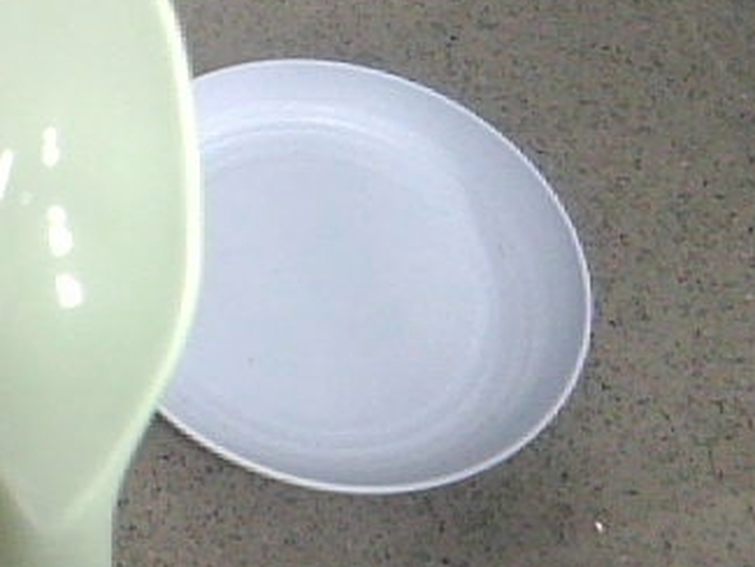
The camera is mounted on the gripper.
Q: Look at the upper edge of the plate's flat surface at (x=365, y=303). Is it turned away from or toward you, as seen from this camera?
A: away from me
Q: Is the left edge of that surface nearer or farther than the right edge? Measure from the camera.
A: nearer
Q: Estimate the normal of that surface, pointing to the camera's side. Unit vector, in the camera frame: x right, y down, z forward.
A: [0.32, -0.52, -0.79]
